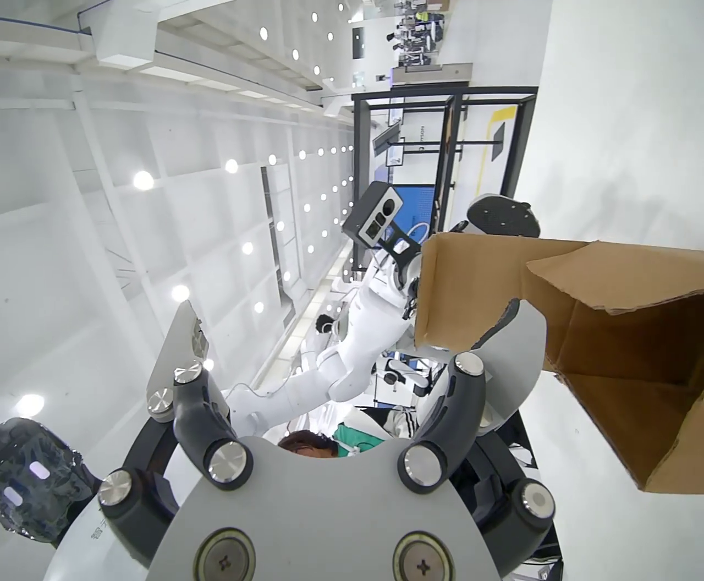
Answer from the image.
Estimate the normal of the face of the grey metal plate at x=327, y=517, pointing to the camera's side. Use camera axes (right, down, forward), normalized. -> (0.03, -0.85, -0.53)
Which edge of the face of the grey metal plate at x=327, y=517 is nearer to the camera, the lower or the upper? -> The lower edge.
